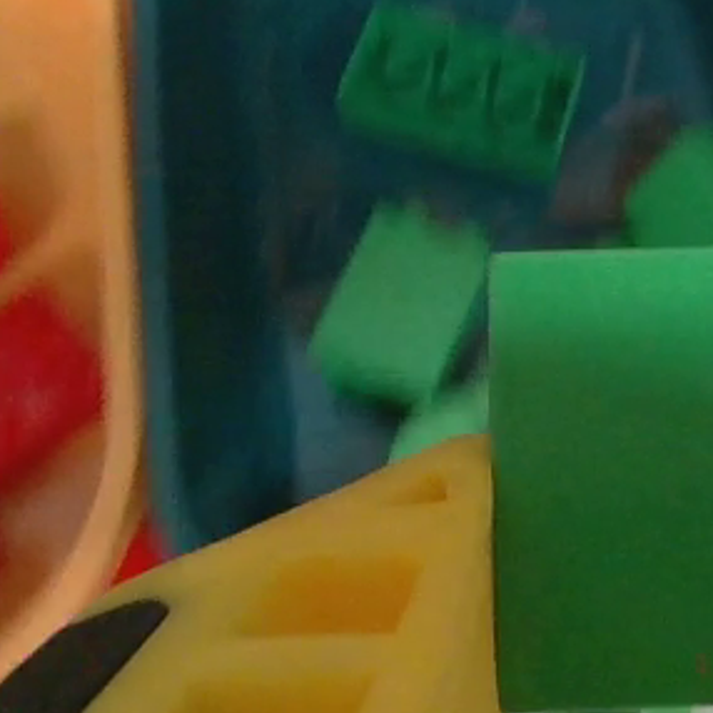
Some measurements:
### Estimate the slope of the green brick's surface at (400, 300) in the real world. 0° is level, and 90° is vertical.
1°

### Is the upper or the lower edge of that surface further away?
upper

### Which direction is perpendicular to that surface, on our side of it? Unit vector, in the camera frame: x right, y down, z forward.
(-0.11, -0.26, -0.96)

